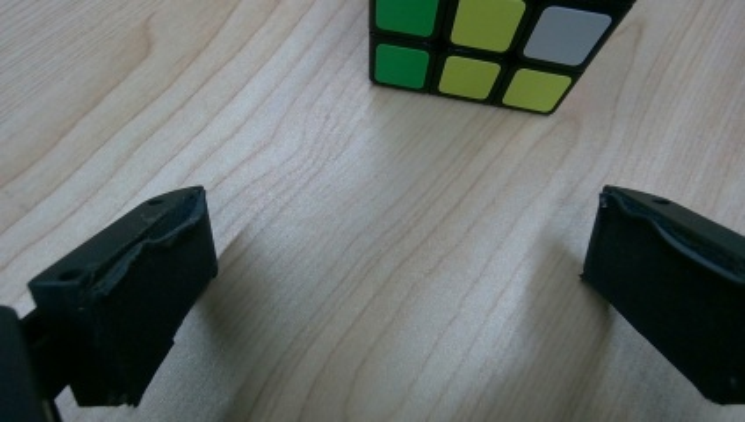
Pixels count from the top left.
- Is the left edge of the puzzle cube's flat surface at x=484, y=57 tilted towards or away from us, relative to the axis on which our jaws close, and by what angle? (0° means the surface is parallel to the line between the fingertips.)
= Away by 11 degrees.
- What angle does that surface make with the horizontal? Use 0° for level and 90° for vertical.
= 88 degrees.
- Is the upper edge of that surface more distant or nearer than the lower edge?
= Nearer.
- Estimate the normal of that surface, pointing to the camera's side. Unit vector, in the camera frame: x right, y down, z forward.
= x=-0.20, y=0.89, z=-0.40
